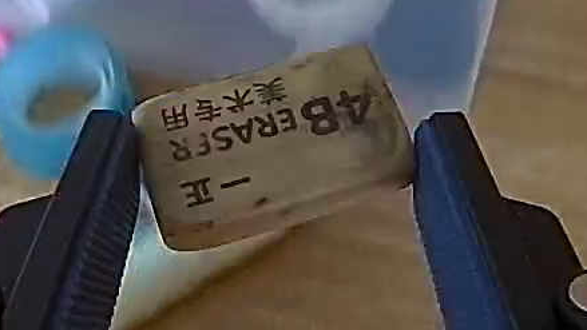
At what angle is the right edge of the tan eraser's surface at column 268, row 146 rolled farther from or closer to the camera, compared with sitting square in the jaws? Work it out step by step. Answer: Normal (right, down, forward): [0.02, -0.36, -0.93]
Line between the fingertips: [1.00, 0.00, 0.03]
Result: 1 degree closer
